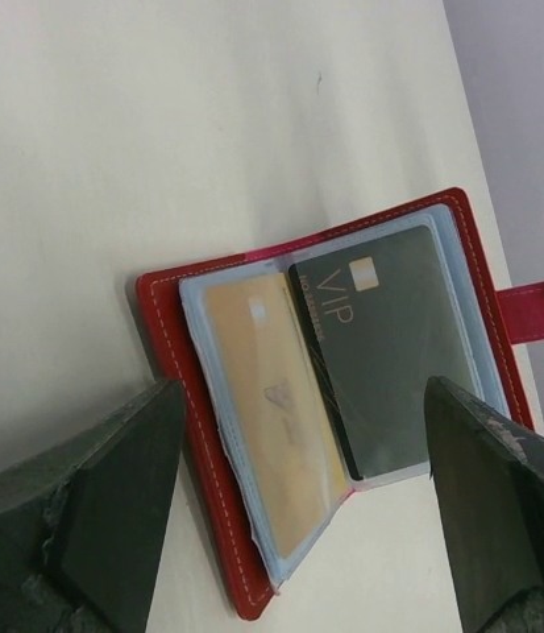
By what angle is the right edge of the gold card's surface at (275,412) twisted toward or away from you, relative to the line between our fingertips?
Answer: away by 55°
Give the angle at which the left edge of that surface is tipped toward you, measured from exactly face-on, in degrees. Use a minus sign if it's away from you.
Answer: 52
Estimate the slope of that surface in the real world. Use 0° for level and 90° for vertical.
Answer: 2°
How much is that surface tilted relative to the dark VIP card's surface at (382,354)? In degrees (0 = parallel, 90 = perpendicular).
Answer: 69°
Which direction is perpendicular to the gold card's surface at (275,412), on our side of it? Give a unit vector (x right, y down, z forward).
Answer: [0.78, -0.21, -0.59]
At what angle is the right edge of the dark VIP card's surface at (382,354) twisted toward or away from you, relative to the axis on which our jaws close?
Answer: toward by 11°
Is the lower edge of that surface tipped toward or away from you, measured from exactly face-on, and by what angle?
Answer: away by 9°
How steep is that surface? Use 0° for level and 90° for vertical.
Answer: 72°
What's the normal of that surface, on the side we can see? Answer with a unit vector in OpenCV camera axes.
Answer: [-0.26, 0.08, -0.96]
